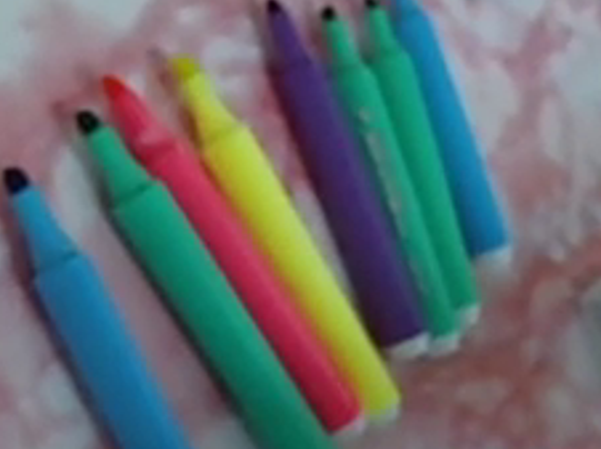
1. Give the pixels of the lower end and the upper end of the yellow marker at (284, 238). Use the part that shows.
(392, 418) and (175, 60)
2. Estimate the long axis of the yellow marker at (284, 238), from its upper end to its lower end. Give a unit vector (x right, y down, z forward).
[0.51, 0.85, 0.13]
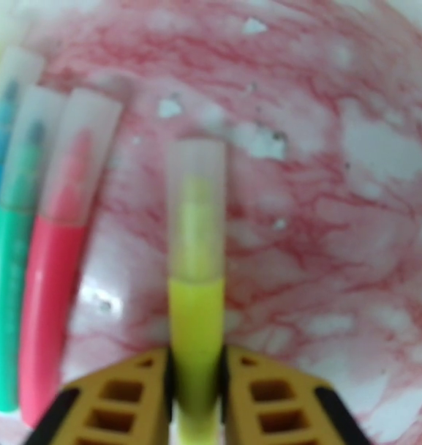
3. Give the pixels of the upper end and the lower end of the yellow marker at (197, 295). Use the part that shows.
(200, 138) and (195, 444)
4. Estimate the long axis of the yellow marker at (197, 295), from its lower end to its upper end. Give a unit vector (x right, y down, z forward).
[0.02, -0.99, -0.14]
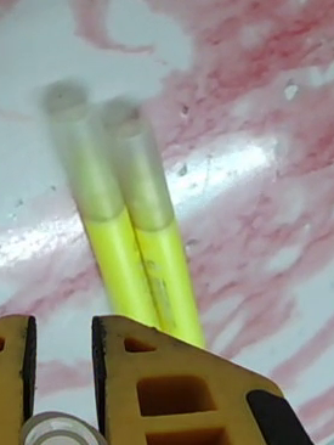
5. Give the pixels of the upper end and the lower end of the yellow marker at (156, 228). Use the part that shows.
(121, 103) and (187, 351)
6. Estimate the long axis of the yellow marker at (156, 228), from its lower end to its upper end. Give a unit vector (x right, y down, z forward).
[-0.21, -0.81, -0.55]
